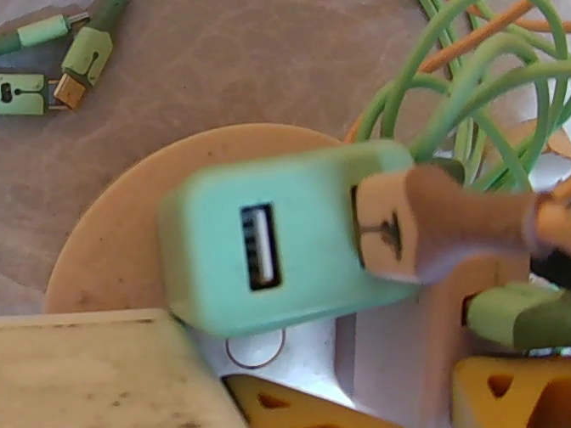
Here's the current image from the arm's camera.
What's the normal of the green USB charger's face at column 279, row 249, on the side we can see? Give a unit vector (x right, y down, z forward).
[0.30, 0.03, -0.95]
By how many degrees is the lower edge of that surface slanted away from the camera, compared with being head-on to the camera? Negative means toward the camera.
5
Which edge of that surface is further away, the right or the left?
right
